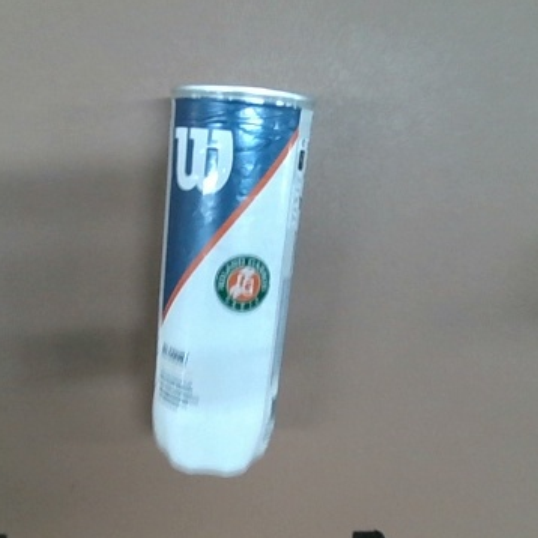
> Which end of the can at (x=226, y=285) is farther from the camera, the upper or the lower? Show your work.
Ends: upper (x=245, y=86); lower (x=208, y=474)
Axis, lower to upper (right, down, forward): (0.11, -0.97, -0.22)
Result: lower
